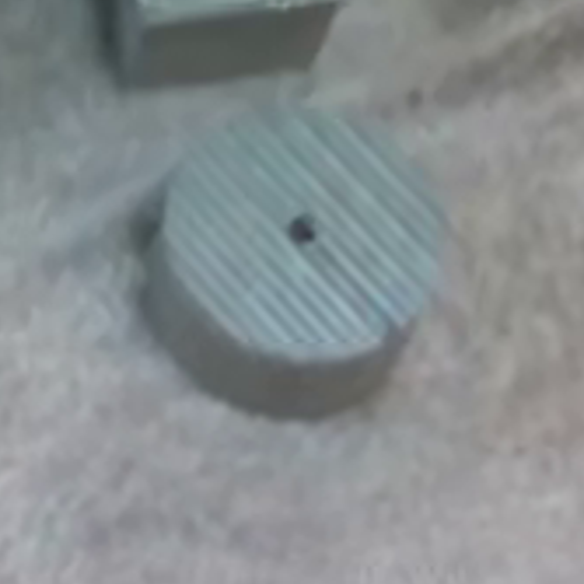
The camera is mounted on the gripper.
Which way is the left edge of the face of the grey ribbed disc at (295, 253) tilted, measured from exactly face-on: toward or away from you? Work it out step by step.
Normal (right, down, forward): [0.17, -0.40, -0.90]
Result: Toward me
